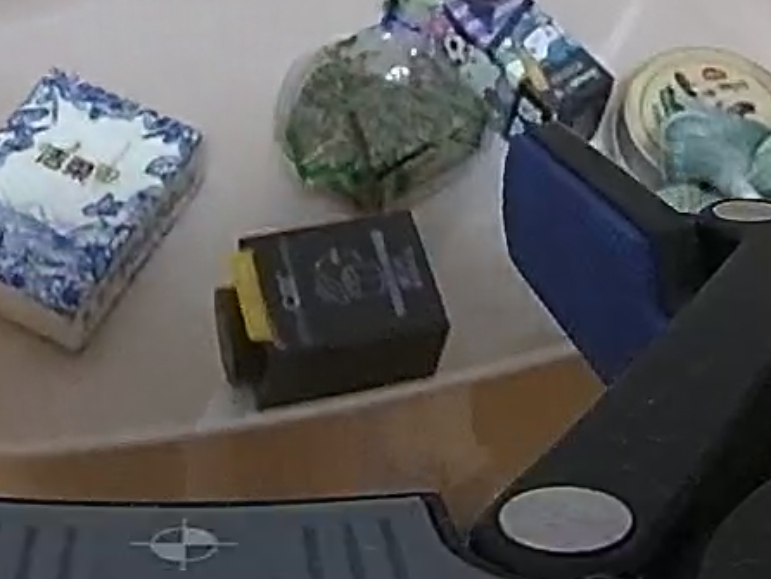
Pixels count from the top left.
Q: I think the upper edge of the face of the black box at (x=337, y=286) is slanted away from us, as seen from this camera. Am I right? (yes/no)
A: yes
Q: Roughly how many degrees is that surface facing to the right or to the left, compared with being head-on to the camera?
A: 4 degrees right
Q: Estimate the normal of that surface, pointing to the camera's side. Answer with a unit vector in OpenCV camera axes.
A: x=0.09, y=-0.48, z=-0.87
